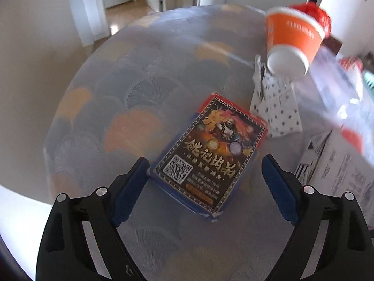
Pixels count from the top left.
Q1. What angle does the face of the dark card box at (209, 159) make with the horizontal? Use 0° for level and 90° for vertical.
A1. 1°

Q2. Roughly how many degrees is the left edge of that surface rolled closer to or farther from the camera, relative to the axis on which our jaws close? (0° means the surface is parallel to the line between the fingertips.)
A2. 4° closer

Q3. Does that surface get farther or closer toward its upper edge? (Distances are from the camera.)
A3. farther

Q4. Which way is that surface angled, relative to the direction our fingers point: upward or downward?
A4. up

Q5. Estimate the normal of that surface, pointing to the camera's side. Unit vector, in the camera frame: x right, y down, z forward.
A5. (-0.03, -0.36, -0.93)

